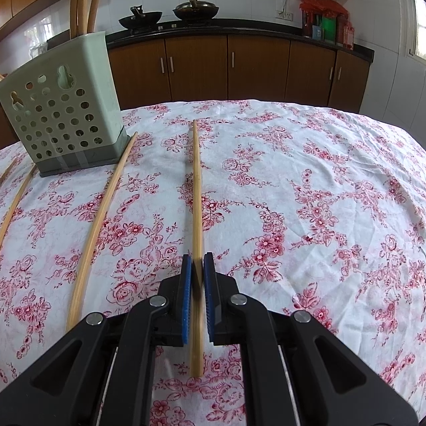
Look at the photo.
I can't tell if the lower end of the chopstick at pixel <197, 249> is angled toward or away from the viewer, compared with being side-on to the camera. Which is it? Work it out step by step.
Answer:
Ends: lower <197, 377>; upper <197, 119>
Axis, upper to lower (right, down, forward): (0.05, 0.77, -0.64)
Result: toward
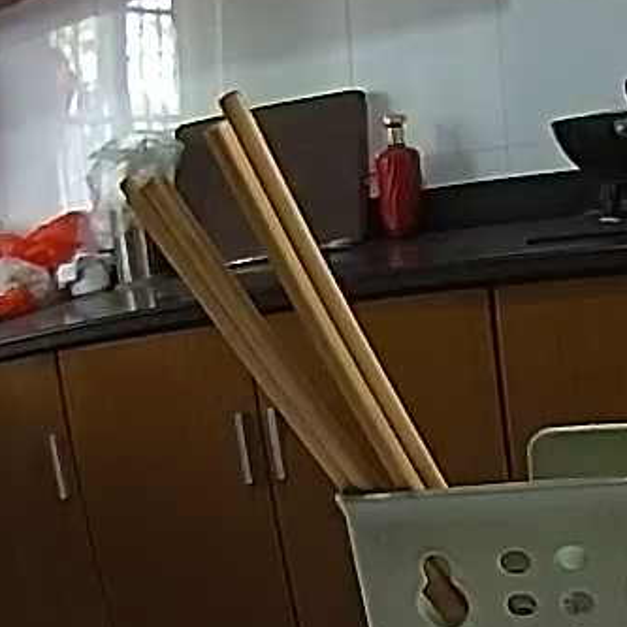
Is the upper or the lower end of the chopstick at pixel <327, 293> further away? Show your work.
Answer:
Ends: upper <227, 91>; lower <434, 494>
Axis, lower to upper (right, down, forward): (-0.47, -0.84, -0.27)
Result: lower
